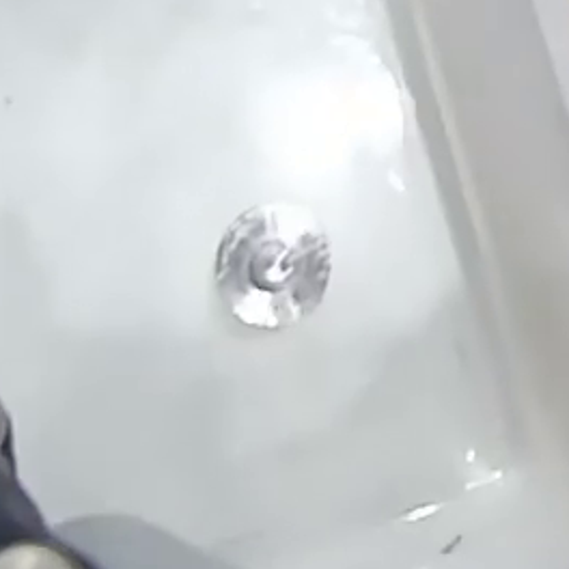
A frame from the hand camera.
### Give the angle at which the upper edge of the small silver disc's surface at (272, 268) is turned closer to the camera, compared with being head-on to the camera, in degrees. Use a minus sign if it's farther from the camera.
1

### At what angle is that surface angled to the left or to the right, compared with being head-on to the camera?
0°

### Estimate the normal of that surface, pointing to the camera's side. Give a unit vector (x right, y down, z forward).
x=0.01, y=0.04, z=-1.00

